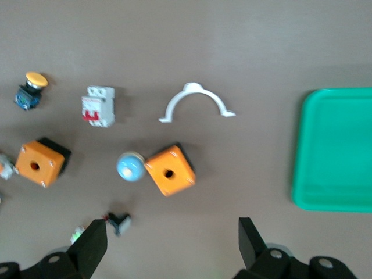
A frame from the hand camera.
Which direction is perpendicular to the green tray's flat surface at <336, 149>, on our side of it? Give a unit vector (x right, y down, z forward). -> [-0.10, 0.31, -0.95]
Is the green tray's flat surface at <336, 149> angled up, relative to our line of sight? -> No.
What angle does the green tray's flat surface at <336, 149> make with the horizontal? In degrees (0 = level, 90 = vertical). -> 0°.
